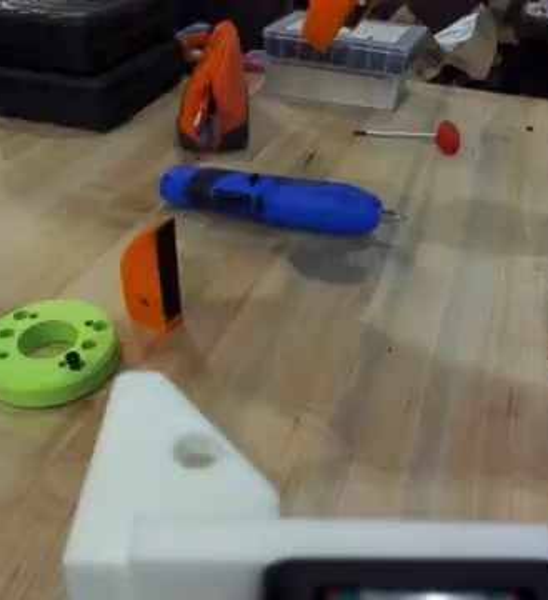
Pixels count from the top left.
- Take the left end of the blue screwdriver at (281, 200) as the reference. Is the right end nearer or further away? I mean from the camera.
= nearer
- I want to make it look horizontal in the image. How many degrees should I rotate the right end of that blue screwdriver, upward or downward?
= turn it up by 10 deg
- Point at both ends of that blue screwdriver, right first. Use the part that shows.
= (399, 222) and (161, 179)
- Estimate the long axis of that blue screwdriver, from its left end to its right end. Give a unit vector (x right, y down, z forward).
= [0.95, 0.21, -0.24]
